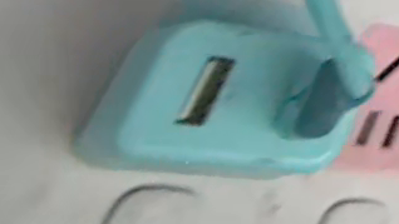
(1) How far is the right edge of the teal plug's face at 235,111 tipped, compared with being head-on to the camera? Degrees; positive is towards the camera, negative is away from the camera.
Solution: -10
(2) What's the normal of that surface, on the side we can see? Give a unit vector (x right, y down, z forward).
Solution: [0.16, 0.01, -0.99]
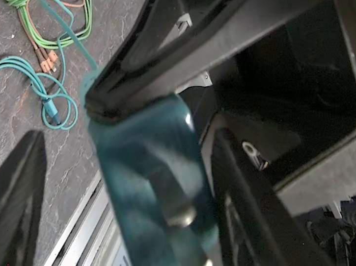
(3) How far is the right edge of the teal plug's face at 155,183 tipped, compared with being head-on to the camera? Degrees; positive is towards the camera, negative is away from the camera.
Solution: -16
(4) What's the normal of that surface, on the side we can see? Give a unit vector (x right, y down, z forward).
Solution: [0.28, 0.50, -0.82]
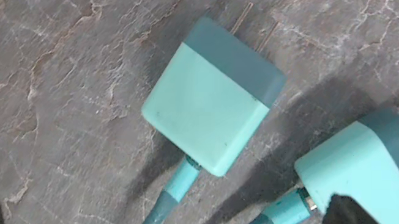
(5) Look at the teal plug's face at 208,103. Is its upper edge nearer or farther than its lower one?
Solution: Nearer.
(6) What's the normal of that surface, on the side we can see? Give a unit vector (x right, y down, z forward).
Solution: [-0.03, 0.17, -0.98]
